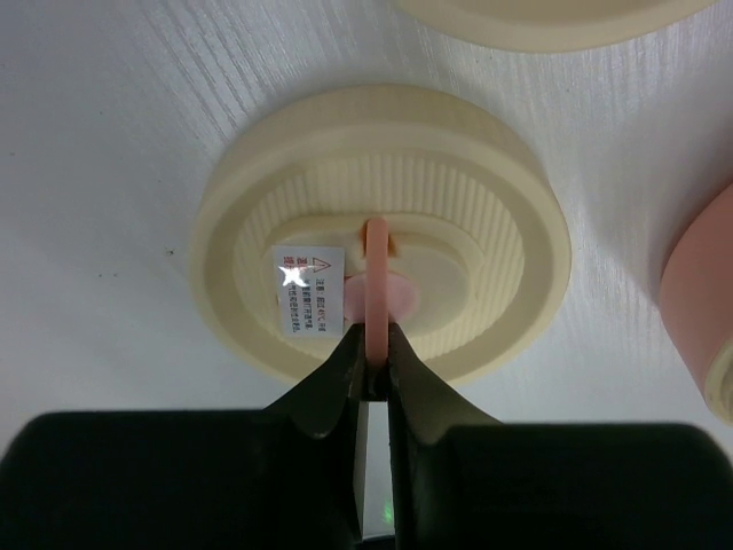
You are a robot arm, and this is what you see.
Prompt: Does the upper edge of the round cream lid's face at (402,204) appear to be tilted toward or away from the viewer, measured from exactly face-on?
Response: toward the viewer

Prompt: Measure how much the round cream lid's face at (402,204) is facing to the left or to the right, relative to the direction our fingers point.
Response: 0°

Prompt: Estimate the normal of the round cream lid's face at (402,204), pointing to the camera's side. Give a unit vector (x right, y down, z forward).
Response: x=-0.01, y=0.70, z=-0.72

